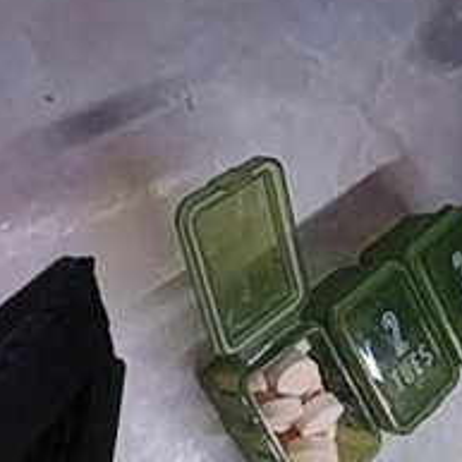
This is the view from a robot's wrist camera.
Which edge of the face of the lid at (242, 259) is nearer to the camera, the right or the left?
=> The left edge
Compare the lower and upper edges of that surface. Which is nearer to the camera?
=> The upper edge
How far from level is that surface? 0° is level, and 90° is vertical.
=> 13°
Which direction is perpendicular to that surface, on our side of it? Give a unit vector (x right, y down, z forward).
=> [0.66, 0.15, -0.74]
